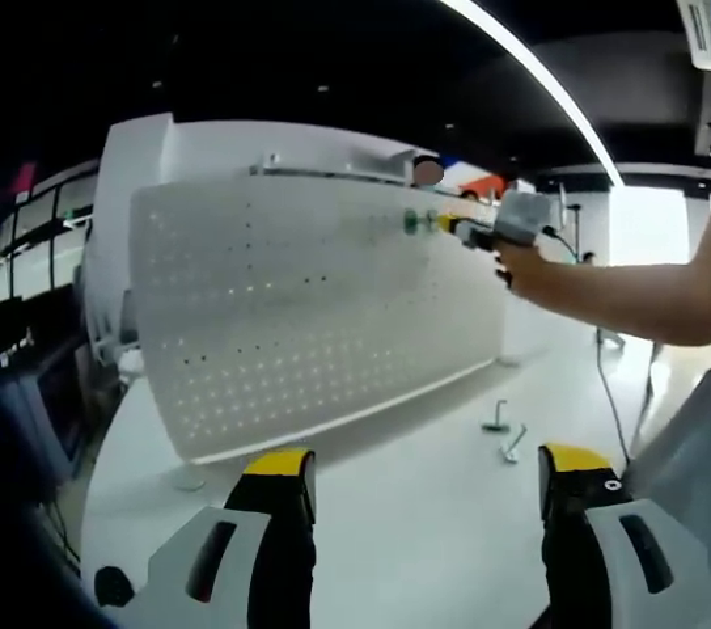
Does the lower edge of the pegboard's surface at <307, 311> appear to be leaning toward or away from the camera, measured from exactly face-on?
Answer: away from the camera
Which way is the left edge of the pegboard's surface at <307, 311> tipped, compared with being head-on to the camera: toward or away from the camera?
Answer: toward the camera
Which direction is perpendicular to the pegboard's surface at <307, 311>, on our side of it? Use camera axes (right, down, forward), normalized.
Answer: x=0.46, y=0.16, z=-0.87
